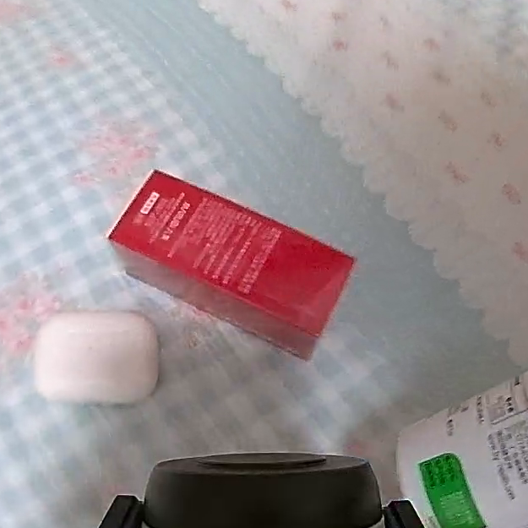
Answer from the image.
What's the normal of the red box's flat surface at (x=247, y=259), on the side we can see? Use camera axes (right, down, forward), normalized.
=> x=0.03, y=-0.41, z=-0.91
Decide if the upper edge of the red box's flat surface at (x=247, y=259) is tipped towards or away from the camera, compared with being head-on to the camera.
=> away
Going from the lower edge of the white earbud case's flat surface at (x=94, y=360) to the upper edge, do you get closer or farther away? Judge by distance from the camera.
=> farther away
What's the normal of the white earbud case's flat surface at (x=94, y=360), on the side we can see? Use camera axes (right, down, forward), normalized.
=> x=0.04, y=-0.44, z=-0.90
